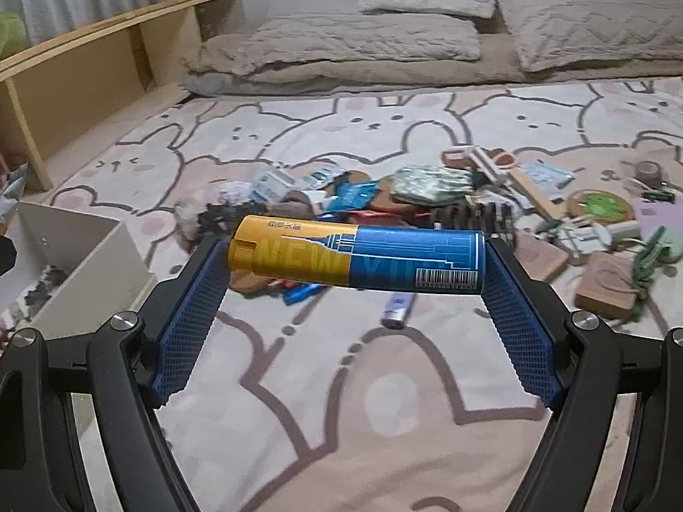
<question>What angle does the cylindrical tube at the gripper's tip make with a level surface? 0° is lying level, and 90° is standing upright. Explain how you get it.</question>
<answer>Ends: left (229, 241); right (484, 265)
Axis, right to left (right, down, forward): x=-0.97, y=-0.10, z=0.22
Up: x=-0.18, y=-0.73, z=-0.66
Result: 6°.</answer>
